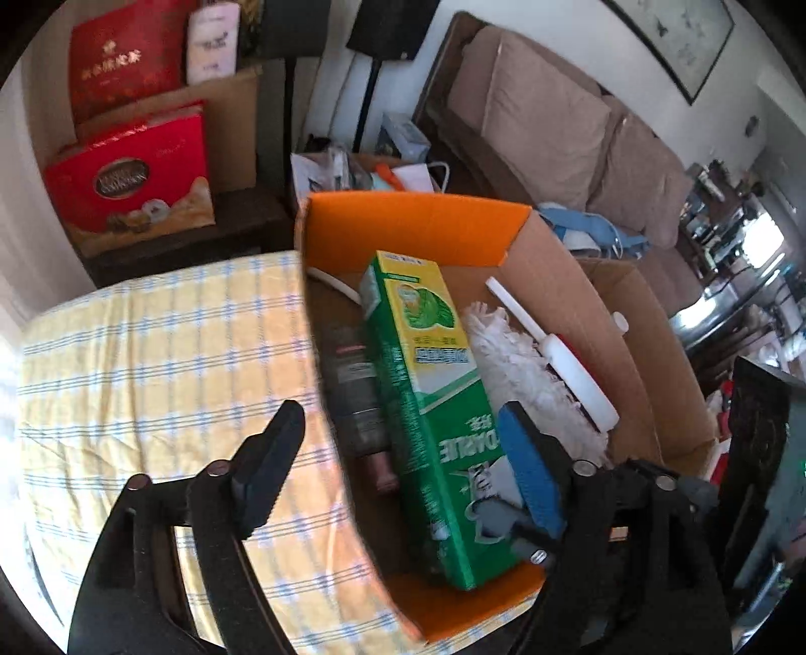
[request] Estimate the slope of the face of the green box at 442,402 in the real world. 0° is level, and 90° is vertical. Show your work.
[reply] Normal (right, down, forward): [0.44, -0.53, -0.73]
Up: [0.26, -0.49, -0.83]
Result: 12 degrees
